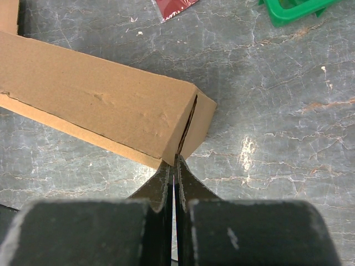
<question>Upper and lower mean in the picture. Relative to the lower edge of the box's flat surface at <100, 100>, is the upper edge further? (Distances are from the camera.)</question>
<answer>Yes</answer>
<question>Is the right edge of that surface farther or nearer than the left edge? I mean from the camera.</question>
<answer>Nearer</answer>
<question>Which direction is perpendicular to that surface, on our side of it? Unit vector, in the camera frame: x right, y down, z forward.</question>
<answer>(-0.12, -0.44, -0.89)</answer>
